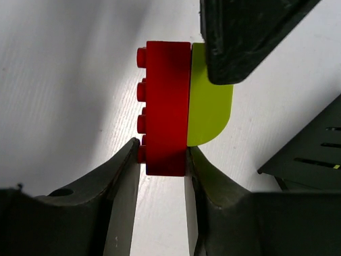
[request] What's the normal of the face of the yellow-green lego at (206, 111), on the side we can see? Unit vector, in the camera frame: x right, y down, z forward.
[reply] x=-0.05, y=0.30, z=-0.95
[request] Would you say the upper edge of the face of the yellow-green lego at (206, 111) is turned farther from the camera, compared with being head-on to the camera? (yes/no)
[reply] no
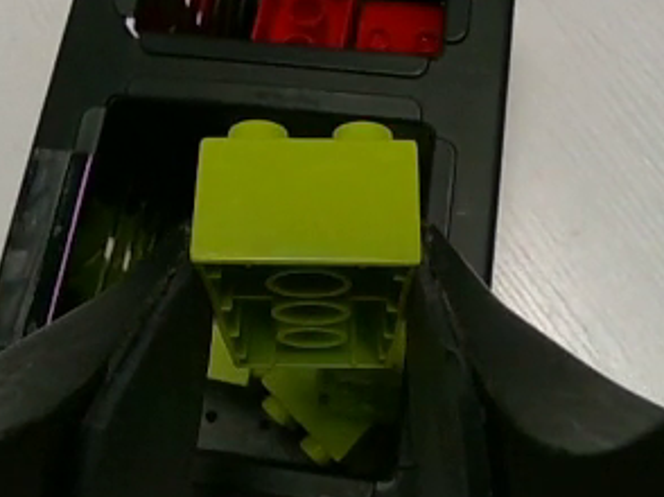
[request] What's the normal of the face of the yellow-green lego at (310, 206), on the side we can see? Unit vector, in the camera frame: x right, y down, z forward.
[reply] x=0.00, y=-0.35, z=-0.94
